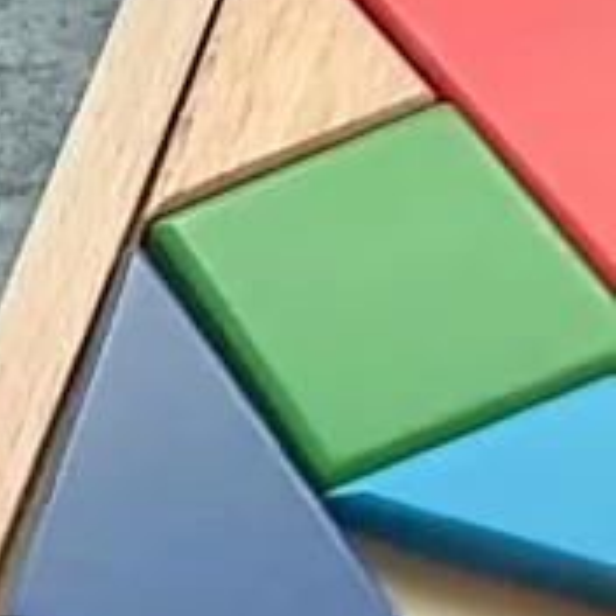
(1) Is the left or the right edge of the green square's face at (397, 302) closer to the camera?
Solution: left
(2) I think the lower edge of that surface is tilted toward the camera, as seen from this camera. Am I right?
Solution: yep
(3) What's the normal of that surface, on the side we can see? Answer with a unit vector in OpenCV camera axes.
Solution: (0.18, -0.48, -0.86)
